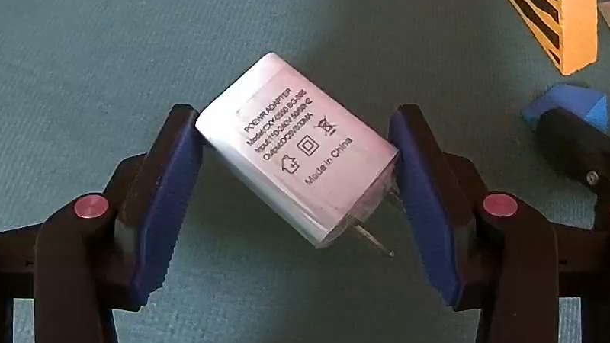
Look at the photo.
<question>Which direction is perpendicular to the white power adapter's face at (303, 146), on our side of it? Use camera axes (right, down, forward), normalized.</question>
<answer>x=0.03, y=-0.19, z=-0.98</answer>
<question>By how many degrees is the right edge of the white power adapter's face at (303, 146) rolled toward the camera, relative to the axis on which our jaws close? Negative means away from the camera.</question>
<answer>0</answer>
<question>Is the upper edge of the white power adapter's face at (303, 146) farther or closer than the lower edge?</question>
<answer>Farther.</answer>
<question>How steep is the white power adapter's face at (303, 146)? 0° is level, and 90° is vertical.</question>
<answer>11°.</answer>
